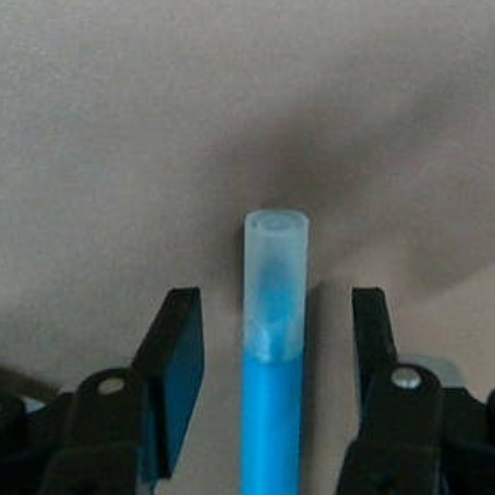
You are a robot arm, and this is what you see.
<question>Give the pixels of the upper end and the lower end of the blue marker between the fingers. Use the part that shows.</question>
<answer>(278, 210) and (269, 494)</answer>
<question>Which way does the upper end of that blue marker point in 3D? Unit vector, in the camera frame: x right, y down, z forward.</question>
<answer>x=0.01, y=-0.90, z=-0.43</answer>
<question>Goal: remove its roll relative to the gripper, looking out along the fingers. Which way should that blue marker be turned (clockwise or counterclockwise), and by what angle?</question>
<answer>turn it 3° counterclockwise</answer>
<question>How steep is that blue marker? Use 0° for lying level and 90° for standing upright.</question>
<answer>2°</answer>
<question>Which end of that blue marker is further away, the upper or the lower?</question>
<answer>lower</answer>
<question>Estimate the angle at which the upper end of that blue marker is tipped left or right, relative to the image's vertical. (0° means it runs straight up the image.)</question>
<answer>2° right</answer>
